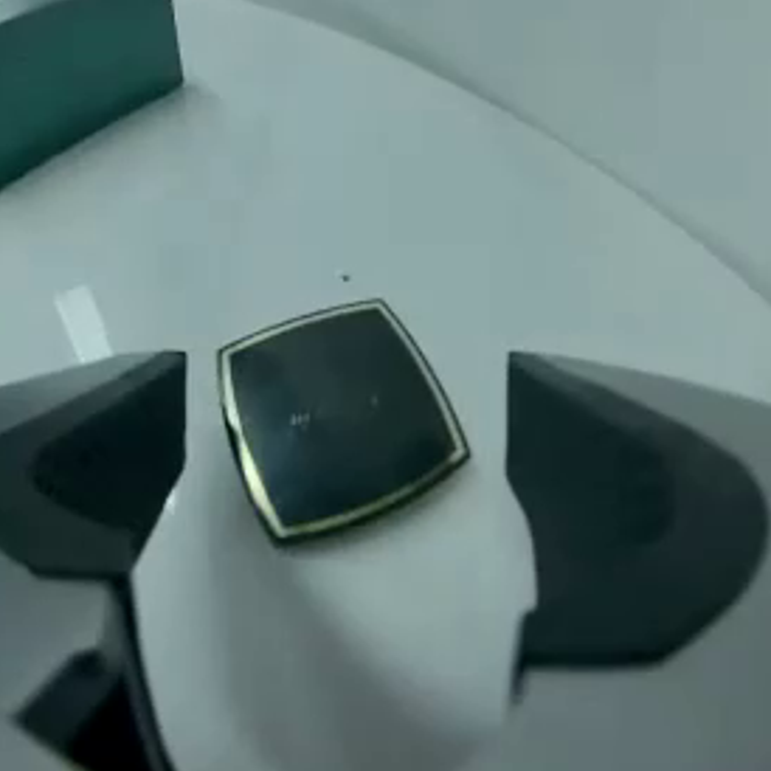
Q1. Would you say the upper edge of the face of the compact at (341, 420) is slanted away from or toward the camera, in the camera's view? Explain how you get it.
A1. Normal (right, down, forward): [0.17, -0.34, -0.93]
Result: Away.

